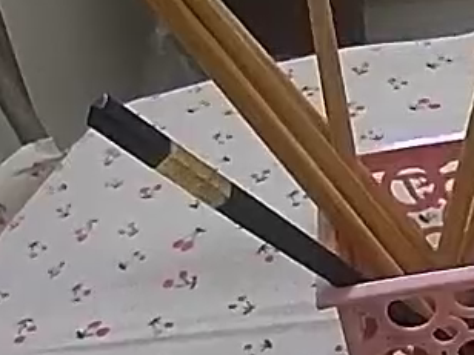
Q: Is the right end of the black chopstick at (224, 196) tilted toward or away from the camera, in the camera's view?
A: Away from the camera.
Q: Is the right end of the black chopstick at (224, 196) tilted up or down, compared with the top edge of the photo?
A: Down.
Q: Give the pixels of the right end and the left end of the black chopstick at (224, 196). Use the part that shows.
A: (358, 286) and (91, 106)
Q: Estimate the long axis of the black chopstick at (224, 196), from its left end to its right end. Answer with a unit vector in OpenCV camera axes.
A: [0.73, 0.51, 0.45]
